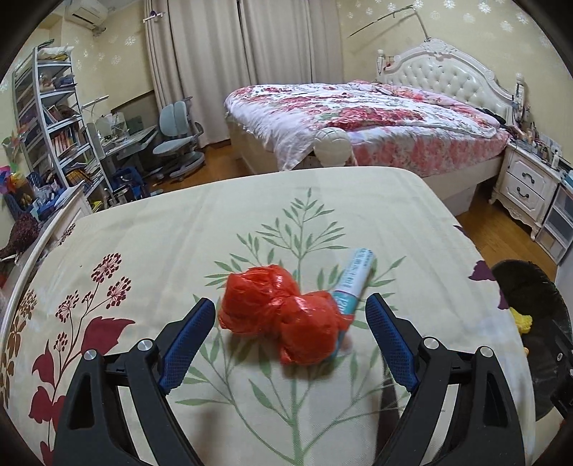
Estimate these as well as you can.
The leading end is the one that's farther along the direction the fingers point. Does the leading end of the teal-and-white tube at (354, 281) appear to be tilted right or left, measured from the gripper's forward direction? Right.
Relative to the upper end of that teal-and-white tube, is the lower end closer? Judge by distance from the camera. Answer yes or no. Yes.
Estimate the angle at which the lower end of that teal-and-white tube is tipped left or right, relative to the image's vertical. 24 degrees left.
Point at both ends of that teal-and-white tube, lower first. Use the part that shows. (339, 312) and (367, 249)
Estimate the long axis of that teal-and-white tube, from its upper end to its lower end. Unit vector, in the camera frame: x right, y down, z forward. [-0.51, 0.65, -0.56]
